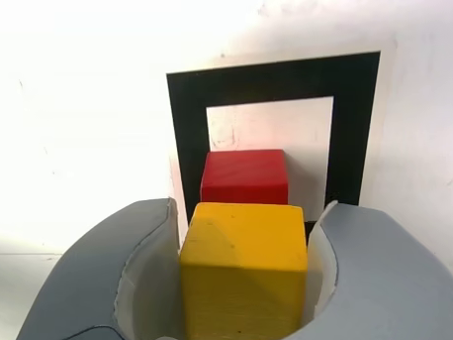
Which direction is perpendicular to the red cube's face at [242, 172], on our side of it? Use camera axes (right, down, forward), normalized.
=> (-0.06, -0.88, -0.47)
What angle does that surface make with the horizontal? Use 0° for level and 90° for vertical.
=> 87 degrees
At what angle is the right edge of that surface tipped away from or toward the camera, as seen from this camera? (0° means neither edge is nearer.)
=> 4 degrees toward the camera
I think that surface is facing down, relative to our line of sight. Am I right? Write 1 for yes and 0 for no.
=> 0
